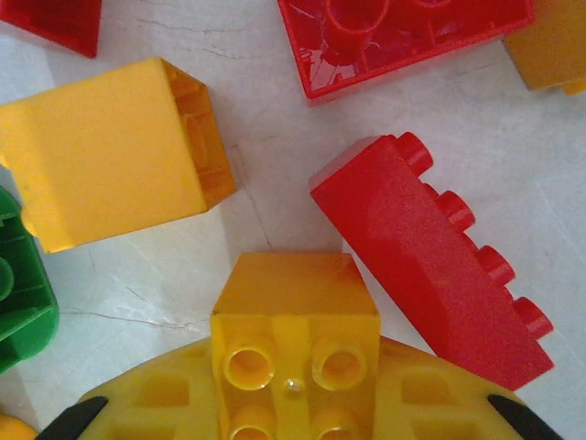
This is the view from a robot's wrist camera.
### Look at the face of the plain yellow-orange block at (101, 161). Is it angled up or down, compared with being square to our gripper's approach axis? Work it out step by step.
Normal (right, down, forward): [-0.04, 0.21, -0.98]
Fingers: [-0.01, -0.44, 0.90]
Result: up

